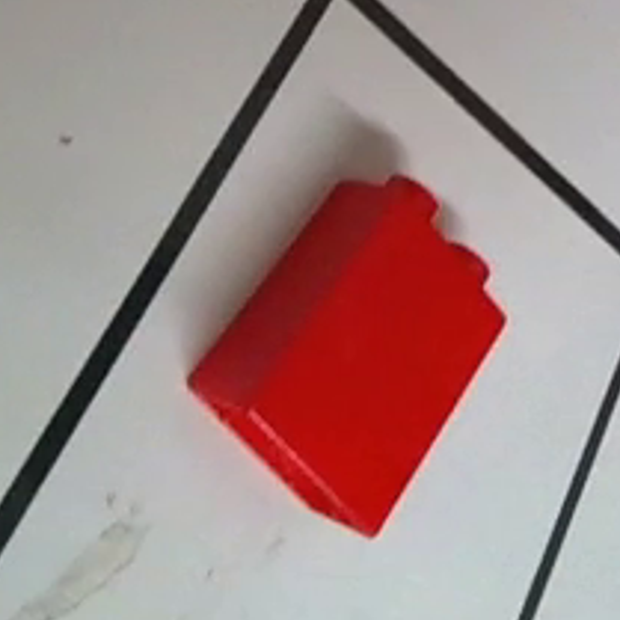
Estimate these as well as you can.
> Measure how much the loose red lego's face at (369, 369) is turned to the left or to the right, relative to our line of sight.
Right by 38°
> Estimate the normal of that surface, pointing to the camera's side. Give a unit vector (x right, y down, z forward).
(0.57, 0.16, -0.81)
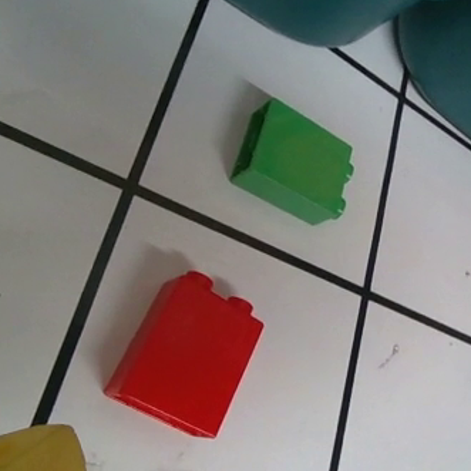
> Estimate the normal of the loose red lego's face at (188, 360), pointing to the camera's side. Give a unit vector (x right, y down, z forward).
(0.43, -0.23, -0.87)
